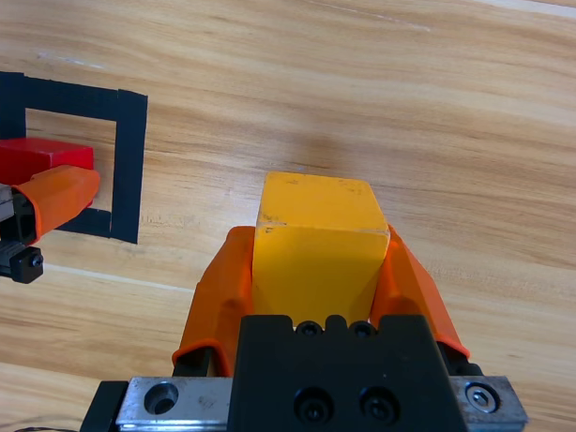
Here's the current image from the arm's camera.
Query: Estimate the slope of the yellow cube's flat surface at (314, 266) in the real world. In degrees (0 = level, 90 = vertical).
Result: 13 deg.
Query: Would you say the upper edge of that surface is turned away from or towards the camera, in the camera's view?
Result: Towards the camera.
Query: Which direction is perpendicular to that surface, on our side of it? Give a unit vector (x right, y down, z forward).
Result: [-0.01, 0.44, -0.90]
